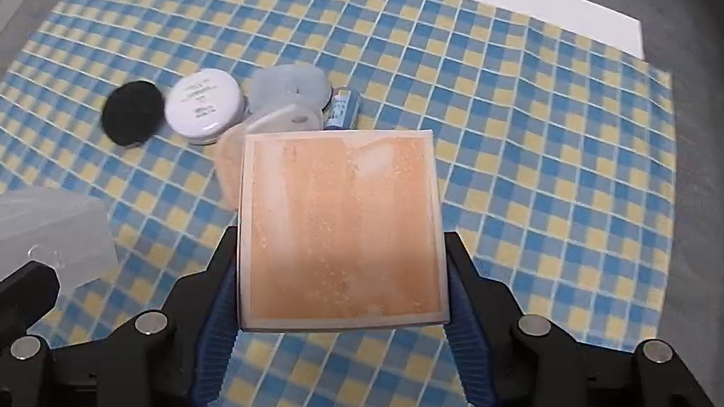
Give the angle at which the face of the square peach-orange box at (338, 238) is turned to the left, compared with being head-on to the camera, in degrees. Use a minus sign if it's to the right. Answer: 0
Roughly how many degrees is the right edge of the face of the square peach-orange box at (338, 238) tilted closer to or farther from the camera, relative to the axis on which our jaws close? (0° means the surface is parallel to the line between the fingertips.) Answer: Closer to the camera by 1 degree
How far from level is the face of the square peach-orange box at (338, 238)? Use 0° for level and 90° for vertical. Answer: 6 degrees
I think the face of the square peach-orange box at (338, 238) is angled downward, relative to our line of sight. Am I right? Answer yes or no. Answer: No
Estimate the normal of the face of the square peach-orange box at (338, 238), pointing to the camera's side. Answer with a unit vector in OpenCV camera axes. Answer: x=0.04, y=-0.24, z=-0.97
